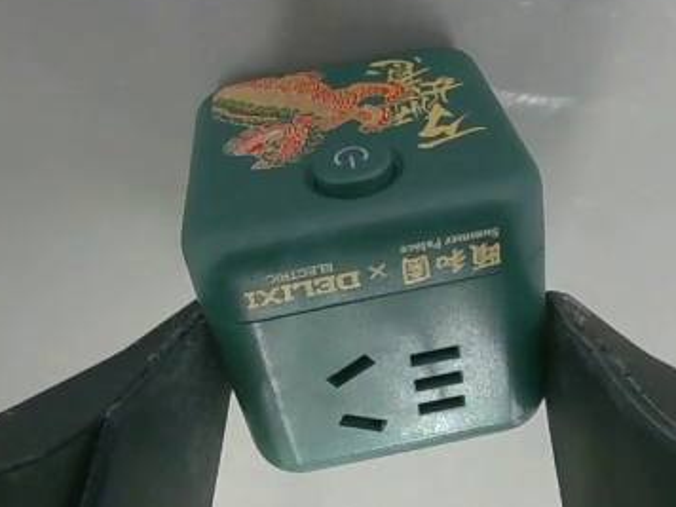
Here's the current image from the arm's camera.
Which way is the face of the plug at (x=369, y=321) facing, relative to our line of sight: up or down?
Down.
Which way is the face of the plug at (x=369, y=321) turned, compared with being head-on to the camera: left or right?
Right.
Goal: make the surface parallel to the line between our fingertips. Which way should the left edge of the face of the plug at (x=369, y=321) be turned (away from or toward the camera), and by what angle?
Turn it away from the camera by 9°.
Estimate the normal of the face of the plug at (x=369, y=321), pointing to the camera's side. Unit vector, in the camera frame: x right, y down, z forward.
[0.10, 0.56, -0.82]
